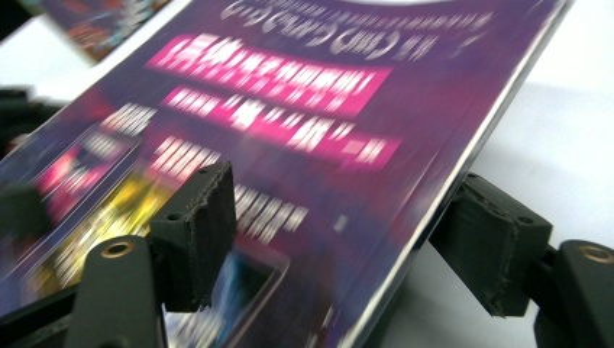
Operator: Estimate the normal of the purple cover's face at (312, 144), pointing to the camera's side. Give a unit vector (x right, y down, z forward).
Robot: [-0.25, -0.51, -0.83]
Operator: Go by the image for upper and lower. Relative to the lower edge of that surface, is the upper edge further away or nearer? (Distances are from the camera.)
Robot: Further away.
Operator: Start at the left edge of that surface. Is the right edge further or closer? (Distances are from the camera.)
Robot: Closer.
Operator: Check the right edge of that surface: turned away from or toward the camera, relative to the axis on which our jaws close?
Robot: Toward.
